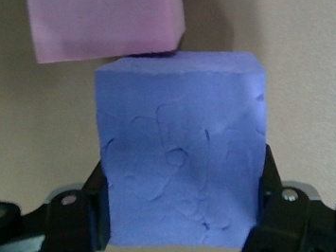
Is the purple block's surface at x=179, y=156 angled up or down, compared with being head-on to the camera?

down

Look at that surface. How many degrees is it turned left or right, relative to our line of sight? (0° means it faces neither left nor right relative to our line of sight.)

9° left

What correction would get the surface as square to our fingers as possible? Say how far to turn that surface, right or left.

turn it 4° right

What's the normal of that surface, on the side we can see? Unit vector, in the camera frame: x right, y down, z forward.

[-0.17, 0.34, -0.92]

